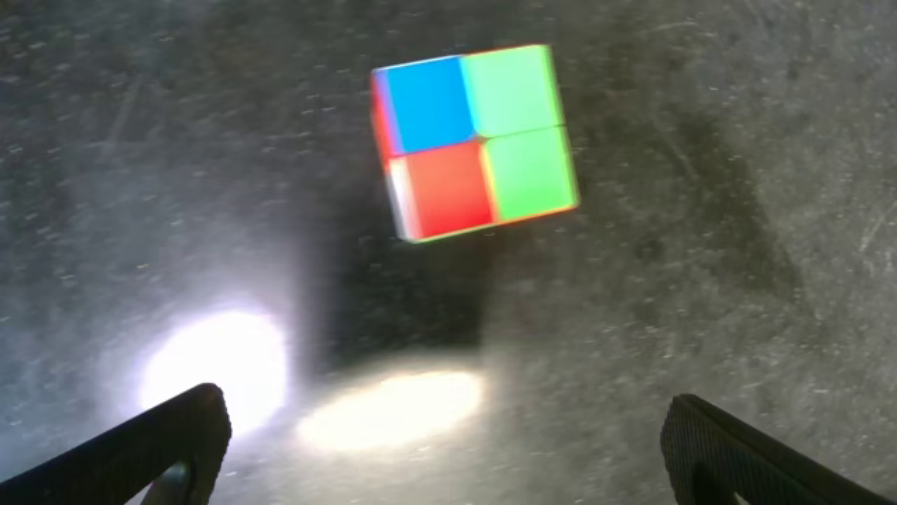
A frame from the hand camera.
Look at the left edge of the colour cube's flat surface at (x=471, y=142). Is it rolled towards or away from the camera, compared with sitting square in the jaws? towards the camera
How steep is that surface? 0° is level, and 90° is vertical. 0°
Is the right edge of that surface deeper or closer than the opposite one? deeper
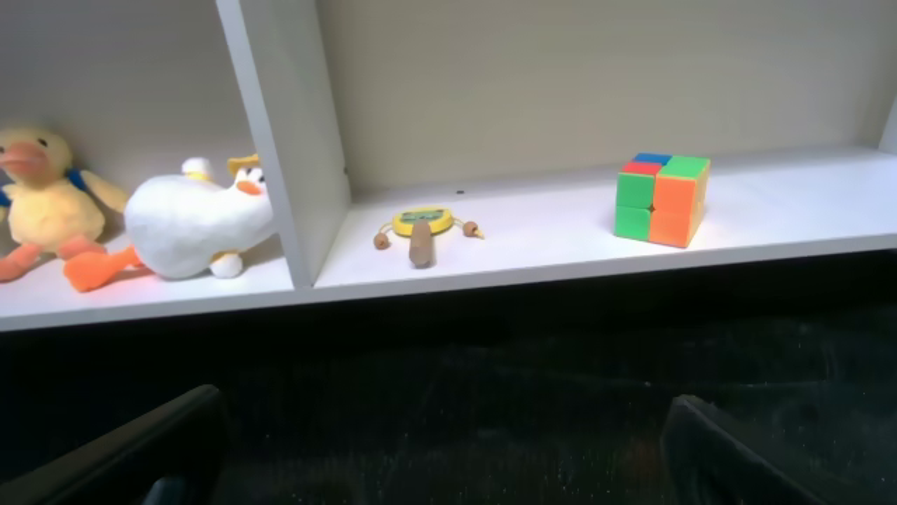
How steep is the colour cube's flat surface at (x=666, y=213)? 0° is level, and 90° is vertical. 89°
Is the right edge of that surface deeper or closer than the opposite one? closer
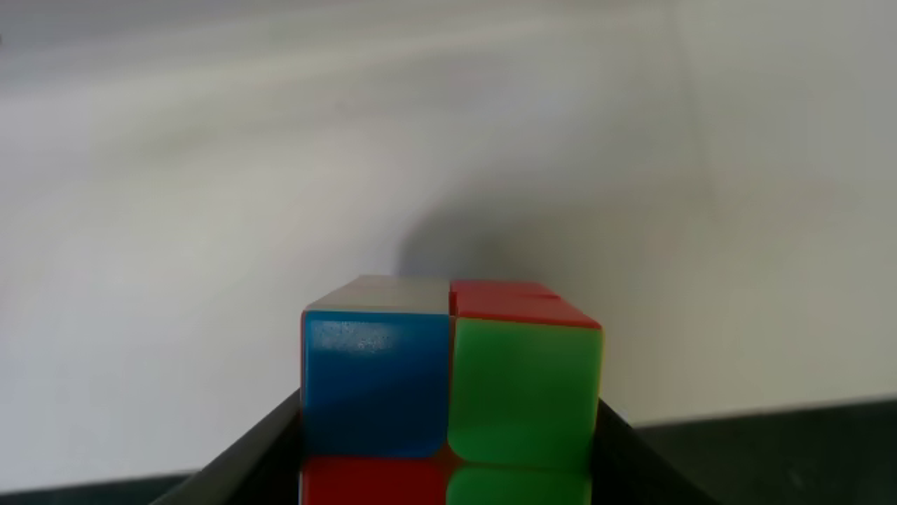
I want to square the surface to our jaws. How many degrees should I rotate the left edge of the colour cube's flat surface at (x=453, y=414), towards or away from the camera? 0°
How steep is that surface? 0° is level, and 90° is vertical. 15°
